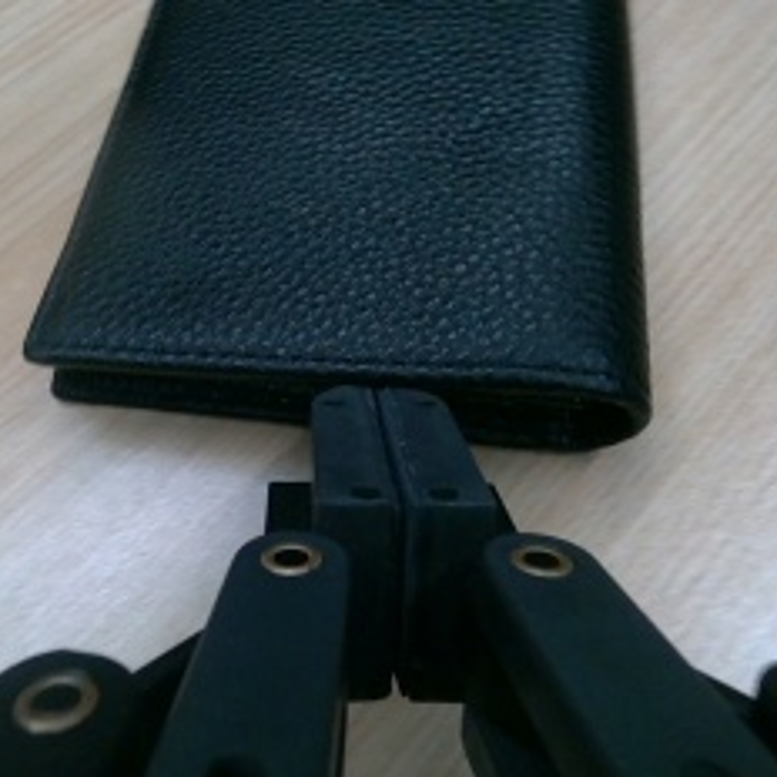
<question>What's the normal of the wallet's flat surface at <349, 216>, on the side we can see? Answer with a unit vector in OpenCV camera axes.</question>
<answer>x=-0.04, y=-0.46, z=-0.89</answer>
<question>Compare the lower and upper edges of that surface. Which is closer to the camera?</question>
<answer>the lower edge</answer>
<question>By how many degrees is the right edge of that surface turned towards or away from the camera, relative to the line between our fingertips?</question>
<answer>towards the camera by 9 degrees</answer>
